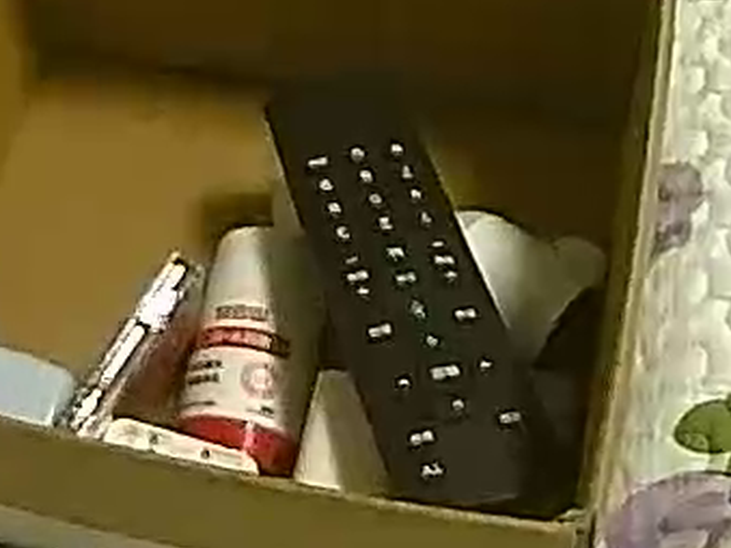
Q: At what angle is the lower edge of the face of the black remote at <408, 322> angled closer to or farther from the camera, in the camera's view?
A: 37° closer to the camera
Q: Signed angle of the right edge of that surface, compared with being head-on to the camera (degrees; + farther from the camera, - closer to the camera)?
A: -2
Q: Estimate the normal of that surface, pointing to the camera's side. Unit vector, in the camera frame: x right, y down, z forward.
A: x=-0.04, y=-0.63, z=-0.77
